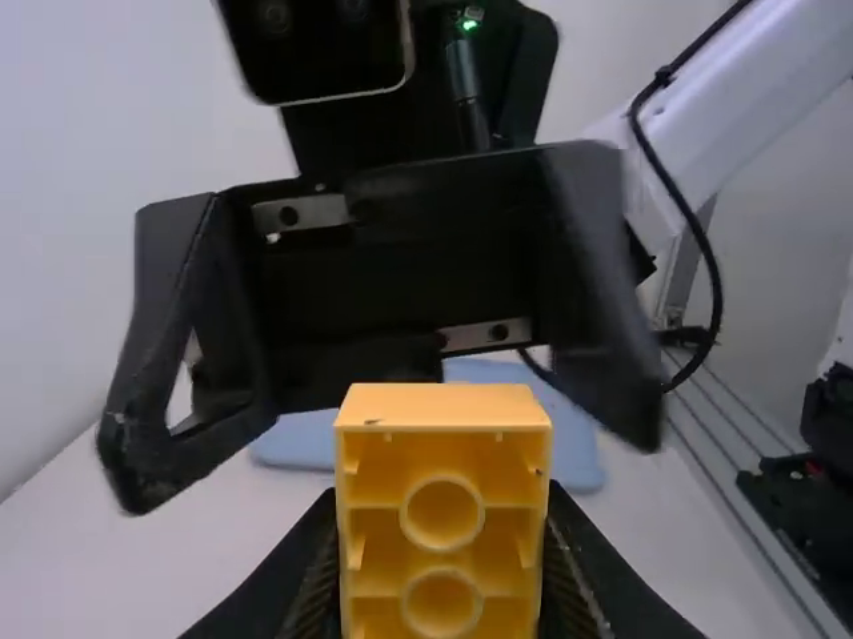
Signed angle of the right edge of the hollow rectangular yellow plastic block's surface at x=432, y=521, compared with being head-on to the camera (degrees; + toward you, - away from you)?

0

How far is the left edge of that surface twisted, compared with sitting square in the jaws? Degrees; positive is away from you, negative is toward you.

-1

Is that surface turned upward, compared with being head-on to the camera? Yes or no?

no

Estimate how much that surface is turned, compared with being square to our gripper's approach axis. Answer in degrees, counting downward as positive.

-20

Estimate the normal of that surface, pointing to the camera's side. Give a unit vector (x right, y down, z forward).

(-0.01, 0.09, -1.00)

